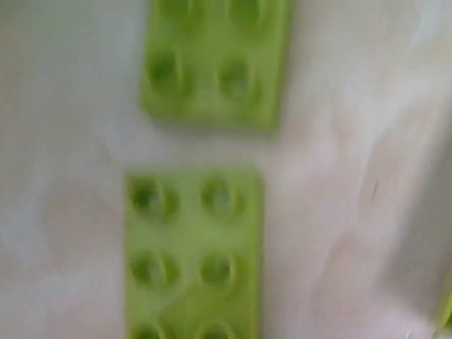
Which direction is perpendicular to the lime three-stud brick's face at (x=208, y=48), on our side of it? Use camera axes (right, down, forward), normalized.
x=-0.24, y=-0.15, z=-0.96
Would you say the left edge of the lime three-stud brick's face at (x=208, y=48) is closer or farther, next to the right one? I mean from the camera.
Farther.
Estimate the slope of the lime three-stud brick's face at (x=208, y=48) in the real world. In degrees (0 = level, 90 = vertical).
3°.
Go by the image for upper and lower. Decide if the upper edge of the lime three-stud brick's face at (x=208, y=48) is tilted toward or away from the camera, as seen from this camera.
Away from the camera.
